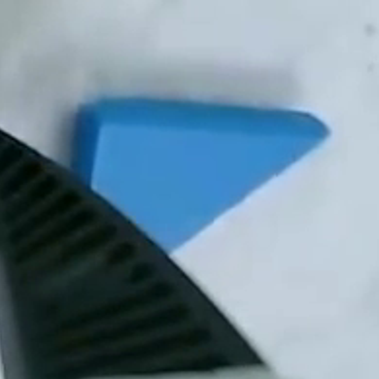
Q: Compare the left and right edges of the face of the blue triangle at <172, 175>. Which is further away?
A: Right.
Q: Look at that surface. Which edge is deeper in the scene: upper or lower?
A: Lower.
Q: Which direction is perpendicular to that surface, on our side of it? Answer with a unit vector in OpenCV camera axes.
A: (0.28, 0.44, -0.85)
